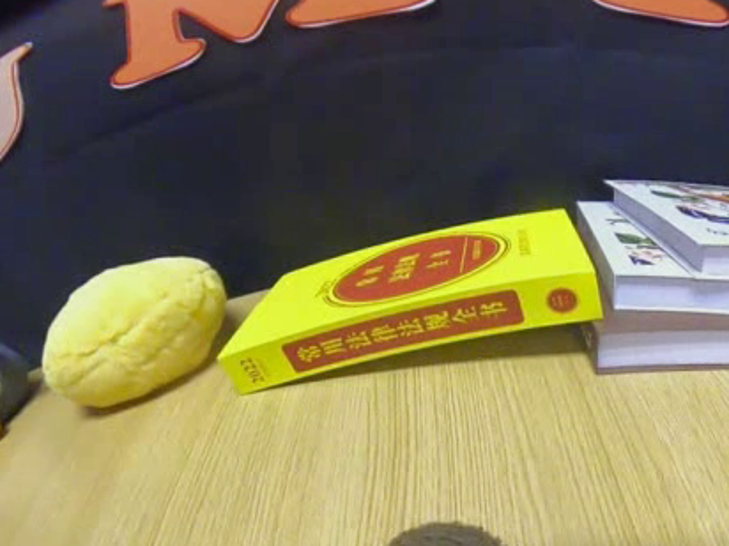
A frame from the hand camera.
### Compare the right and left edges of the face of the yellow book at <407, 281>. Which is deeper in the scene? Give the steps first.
Normal (right, down, forward): x=-0.37, y=-0.88, z=-0.30
Result: The left edge.

